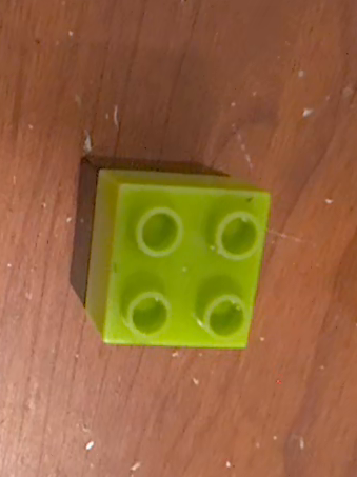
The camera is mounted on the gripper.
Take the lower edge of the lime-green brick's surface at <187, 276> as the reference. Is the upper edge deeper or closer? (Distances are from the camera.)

closer

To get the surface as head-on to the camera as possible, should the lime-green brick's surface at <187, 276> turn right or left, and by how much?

turn it 18° left

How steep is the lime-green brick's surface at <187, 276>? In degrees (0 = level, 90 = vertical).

1°

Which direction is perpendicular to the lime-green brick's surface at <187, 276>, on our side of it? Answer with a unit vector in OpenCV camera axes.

x=0.29, y=0.21, z=-0.93

